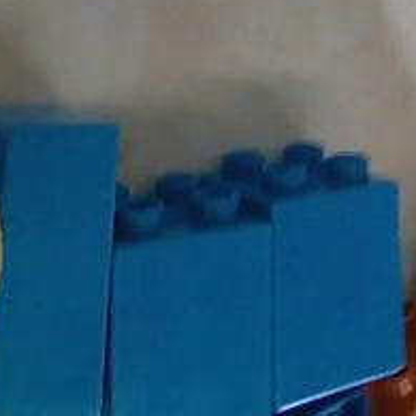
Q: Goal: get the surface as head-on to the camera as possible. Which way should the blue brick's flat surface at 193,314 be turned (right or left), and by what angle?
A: Turn it left by 26 deg.
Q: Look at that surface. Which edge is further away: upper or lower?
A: The lower edge.
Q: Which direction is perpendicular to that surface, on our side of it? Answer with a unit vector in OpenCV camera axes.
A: [0.43, 0.21, -0.88]
